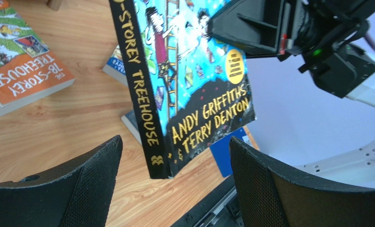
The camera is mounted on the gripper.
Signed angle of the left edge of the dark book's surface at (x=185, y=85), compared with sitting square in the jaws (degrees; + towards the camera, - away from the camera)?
45
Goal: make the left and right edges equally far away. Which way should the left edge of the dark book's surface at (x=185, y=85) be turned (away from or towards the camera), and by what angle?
turn it away from the camera by 48°
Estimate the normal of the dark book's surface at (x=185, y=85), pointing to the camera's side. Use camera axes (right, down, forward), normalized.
(0.74, -0.03, -0.67)
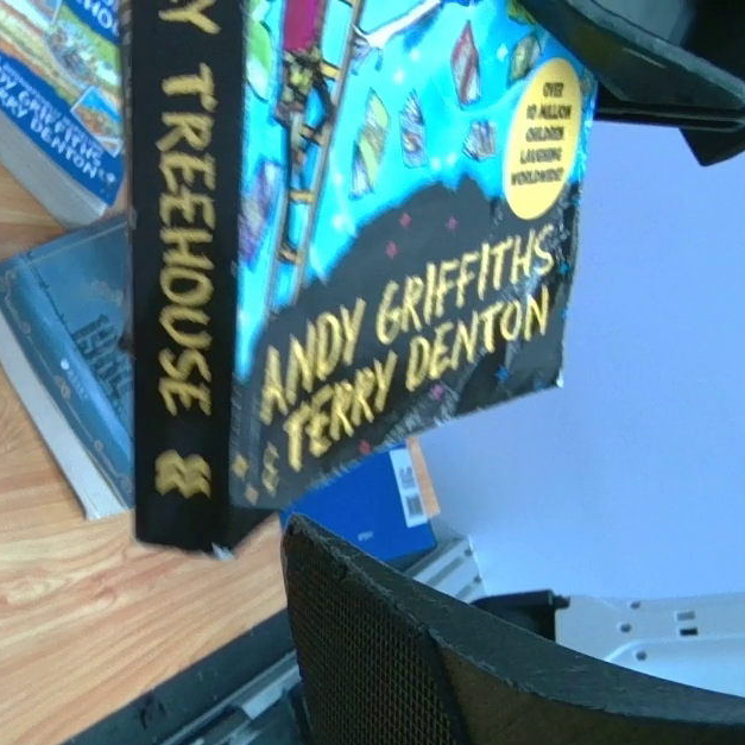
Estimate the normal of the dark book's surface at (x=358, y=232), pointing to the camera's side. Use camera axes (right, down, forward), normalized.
(0.87, 0.17, -0.47)
